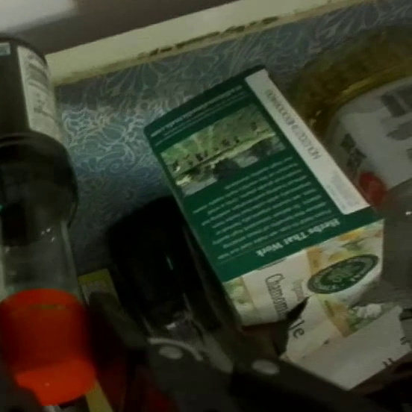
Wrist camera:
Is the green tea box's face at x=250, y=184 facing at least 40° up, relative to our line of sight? No.
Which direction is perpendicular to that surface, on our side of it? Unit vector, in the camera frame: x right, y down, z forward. [-0.21, -0.47, -0.86]
